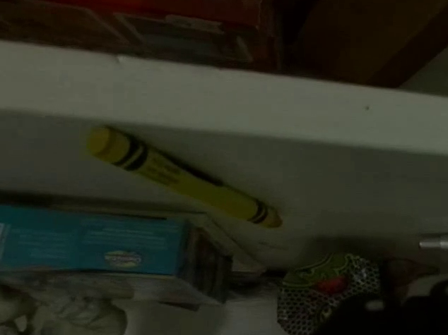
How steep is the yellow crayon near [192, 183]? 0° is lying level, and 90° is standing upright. 1 degree
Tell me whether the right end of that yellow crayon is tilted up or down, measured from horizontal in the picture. Down
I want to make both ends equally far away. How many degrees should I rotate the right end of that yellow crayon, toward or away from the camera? Turn it toward the camera by 46 degrees
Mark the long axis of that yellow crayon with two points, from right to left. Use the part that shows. [281, 224] and [89, 135]
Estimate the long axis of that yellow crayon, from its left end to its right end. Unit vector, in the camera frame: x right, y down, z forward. x=0.60, y=0.35, z=0.72
